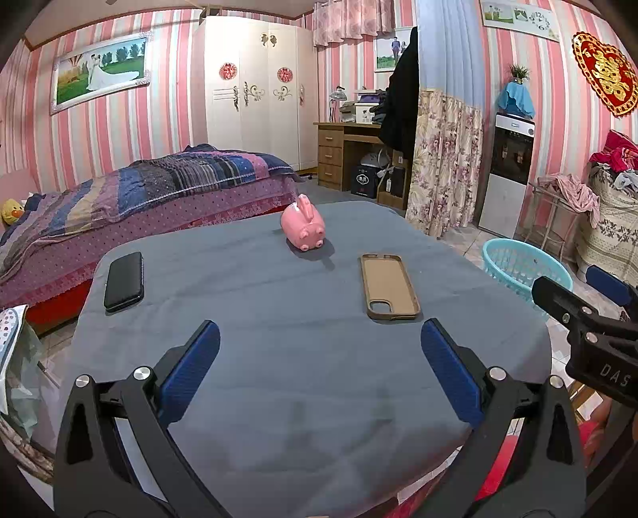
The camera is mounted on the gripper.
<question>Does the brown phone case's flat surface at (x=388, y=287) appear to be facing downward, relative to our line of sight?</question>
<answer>nope</answer>
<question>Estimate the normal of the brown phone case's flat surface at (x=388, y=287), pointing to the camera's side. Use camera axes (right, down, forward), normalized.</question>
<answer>(0.00, -0.83, -0.55)</answer>
